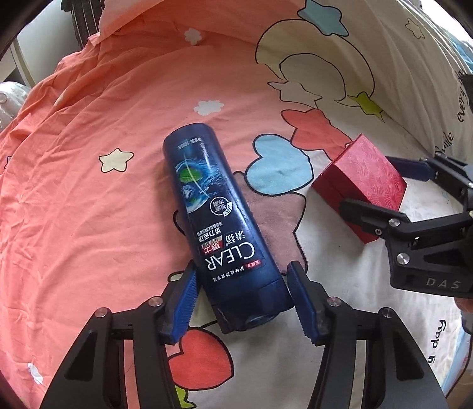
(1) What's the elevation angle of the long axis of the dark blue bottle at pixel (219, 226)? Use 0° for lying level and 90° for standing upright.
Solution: 1°
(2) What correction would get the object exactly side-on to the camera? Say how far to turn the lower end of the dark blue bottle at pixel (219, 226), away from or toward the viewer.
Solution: turn it away from the viewer by 19°
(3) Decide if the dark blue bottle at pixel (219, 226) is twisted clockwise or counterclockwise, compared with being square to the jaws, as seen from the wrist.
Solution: counterclockwise
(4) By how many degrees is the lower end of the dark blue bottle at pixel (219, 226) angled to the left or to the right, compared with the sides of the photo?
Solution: to the right by 21°
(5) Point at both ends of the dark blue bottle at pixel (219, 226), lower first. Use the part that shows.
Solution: (259, 325) and (184, 126)
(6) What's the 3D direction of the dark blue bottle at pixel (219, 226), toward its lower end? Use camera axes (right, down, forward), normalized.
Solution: (0.36, 0.88, -0.31)
